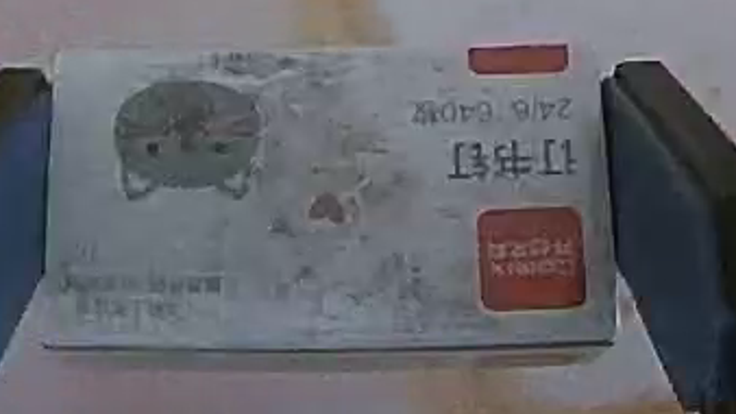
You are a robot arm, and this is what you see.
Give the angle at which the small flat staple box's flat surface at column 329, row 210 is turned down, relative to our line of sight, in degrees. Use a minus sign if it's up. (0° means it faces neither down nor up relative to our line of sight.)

-15

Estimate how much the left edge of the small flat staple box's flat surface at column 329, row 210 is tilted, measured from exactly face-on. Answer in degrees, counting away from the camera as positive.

2

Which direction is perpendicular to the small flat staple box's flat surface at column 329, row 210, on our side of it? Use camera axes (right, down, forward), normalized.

[-0.01, -0.26, -0.97]

